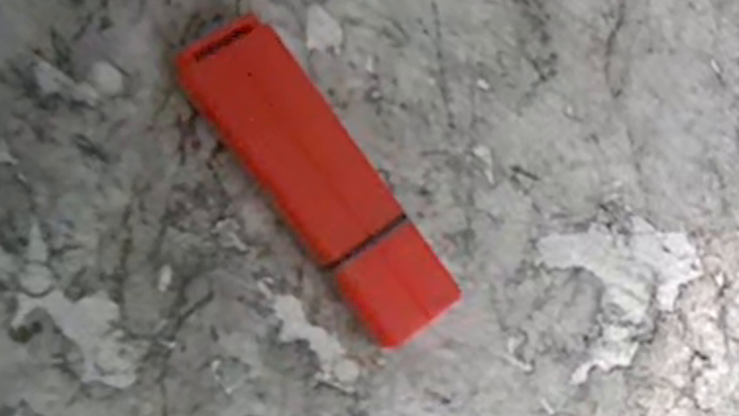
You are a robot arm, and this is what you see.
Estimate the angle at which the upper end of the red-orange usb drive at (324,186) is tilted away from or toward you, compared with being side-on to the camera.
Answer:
3° toward.
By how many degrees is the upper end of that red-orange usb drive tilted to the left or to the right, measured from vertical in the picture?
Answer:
38° left.
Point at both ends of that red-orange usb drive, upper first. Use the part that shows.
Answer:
(206,34) and (430,323)
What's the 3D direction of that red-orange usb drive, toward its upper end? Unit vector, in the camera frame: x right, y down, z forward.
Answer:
x=-0.59, y=-0.81, z=-0.08
